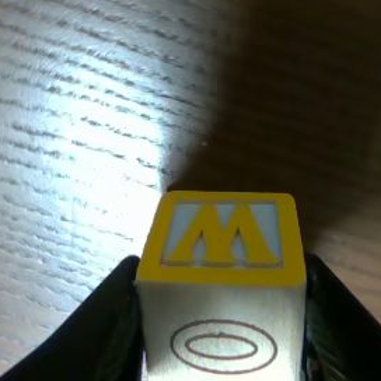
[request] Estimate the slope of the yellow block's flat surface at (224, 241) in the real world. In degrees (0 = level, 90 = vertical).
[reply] 82°
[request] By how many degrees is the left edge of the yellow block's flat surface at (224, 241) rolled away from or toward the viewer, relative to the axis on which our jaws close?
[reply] away by 1°
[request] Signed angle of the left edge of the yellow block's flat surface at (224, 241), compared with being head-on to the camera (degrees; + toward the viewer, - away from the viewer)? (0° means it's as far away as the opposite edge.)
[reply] -1
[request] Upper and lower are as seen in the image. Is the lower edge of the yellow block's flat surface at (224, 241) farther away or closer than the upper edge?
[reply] closer
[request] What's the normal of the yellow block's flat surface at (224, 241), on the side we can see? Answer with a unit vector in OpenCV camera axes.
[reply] [-0.05, -0.78, -0.62]
